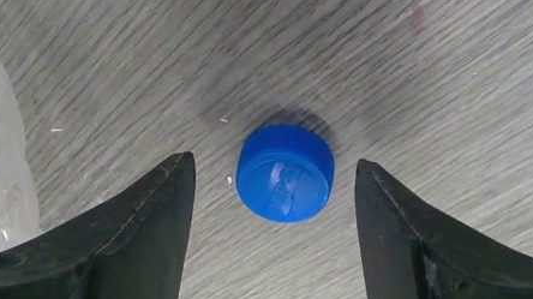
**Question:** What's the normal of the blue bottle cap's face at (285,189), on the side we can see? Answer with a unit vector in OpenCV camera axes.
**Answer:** (-0.15, 0.49, -0.86)

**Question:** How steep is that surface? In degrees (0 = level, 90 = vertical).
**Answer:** 6°

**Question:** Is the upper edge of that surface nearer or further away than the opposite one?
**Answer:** nearer

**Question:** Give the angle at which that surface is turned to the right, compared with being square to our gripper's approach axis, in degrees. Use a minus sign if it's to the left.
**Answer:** -8

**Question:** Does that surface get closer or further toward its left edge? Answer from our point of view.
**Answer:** further

